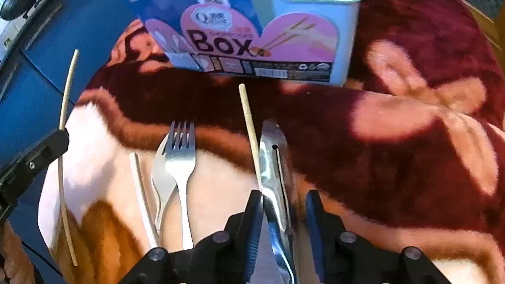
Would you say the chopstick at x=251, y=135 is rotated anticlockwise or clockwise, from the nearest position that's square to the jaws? Anticlockwise
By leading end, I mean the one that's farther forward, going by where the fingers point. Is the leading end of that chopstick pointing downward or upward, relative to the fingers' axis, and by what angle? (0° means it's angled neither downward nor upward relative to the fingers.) 49 degrees upward
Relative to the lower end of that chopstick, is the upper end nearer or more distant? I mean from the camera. More distant
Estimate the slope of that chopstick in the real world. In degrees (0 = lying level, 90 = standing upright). 0 degrees
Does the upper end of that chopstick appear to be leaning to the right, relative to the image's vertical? No
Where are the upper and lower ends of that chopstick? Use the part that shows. x=242, y=83 and x=262, y=187
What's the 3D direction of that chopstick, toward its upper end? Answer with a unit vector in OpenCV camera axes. [-0.17, -0.87, 0.46]
